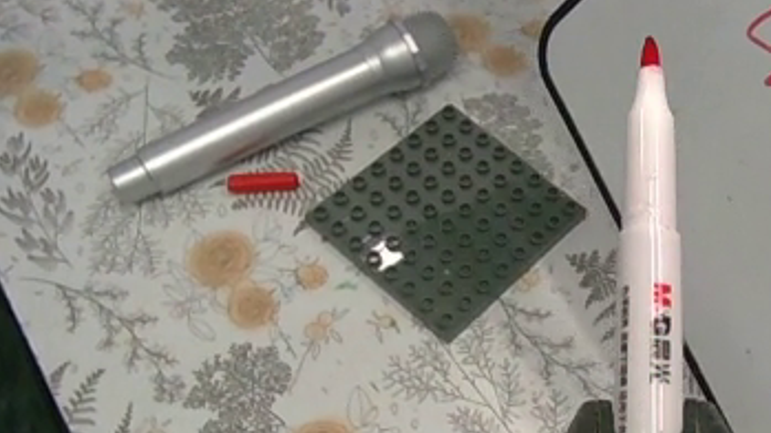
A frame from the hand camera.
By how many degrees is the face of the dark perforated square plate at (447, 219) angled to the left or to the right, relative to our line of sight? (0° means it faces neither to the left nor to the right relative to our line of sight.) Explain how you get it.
Normal (right, down, forward): (-0.15, -0.55, -0.82)
Result: 6 deg to the left
